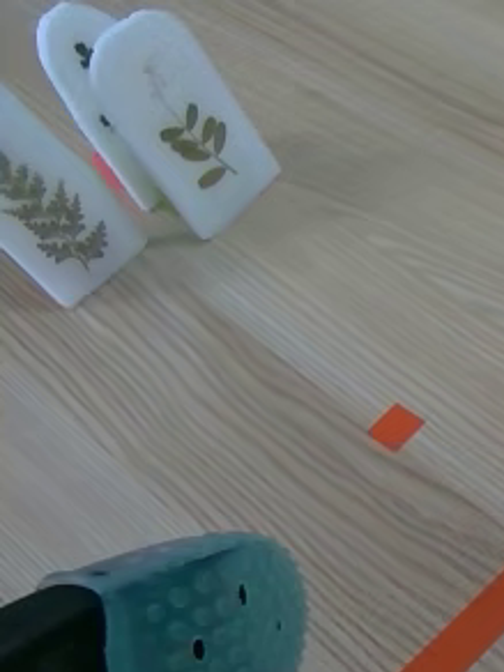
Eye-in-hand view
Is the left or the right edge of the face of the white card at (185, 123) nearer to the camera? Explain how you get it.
Normal (right, down, forward): (0.52, 0.26, -0.82)
Result: the left edge
